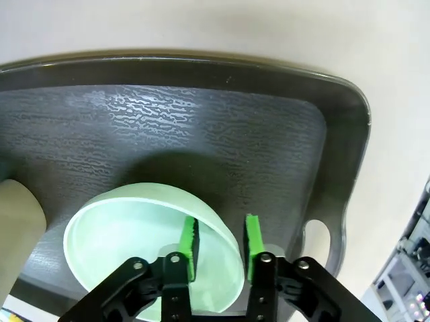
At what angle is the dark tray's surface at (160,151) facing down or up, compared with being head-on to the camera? Down by 22°
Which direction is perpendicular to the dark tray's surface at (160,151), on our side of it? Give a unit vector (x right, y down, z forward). x=0.00, y=0.40, z=-0.92
